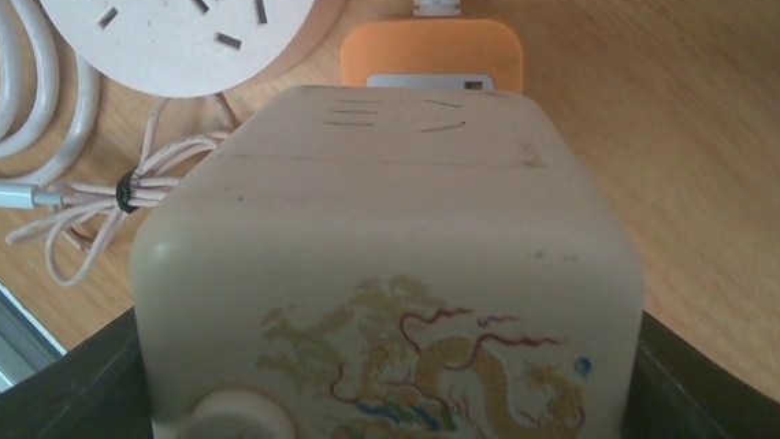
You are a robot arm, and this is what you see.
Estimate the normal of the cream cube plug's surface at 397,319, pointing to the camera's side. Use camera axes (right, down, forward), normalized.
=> x=-0.06, y=0.39, z=-0.92
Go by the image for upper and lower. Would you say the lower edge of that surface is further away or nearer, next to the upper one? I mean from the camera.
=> Further away.
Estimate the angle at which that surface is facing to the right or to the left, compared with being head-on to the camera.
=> 3 deg to the left.
